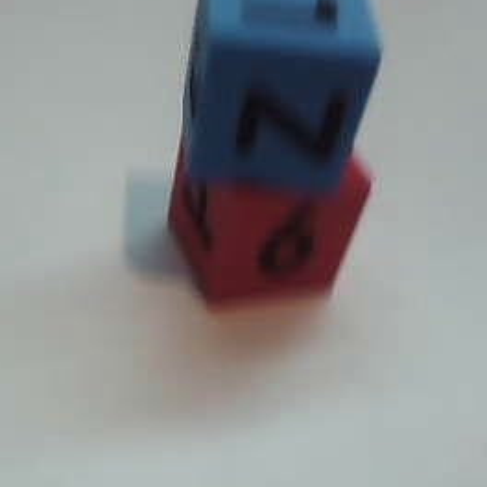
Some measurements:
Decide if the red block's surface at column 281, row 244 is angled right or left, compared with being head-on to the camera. Right
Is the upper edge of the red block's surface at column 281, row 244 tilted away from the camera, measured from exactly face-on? No
